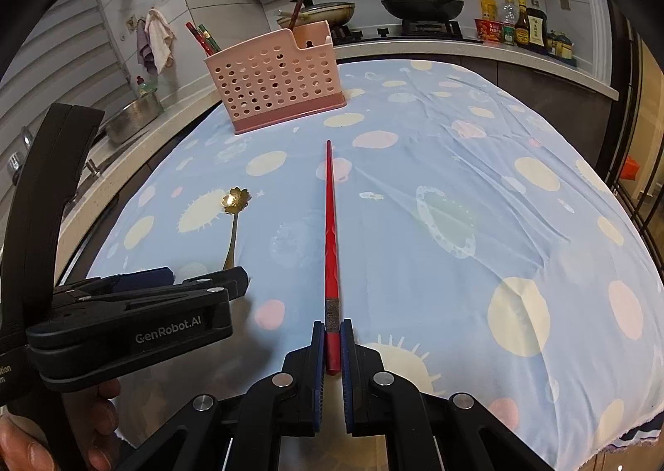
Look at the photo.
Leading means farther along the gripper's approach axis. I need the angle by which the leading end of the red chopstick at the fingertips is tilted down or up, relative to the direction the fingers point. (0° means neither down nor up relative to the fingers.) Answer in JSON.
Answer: {"direction": "up", "degrees": 36}
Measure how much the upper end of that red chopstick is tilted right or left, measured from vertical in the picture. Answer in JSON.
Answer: {"direction": "left", "degrees": 1}
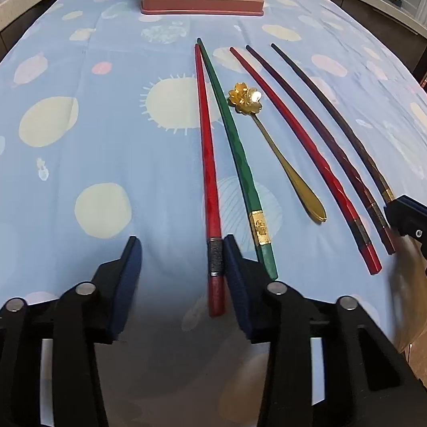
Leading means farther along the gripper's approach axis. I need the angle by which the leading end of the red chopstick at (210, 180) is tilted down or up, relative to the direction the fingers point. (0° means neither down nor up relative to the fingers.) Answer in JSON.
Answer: {"direction": "up", "degrees": 43}
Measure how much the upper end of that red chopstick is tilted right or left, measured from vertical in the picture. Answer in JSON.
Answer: {"direction": "left", "degrees": 4}
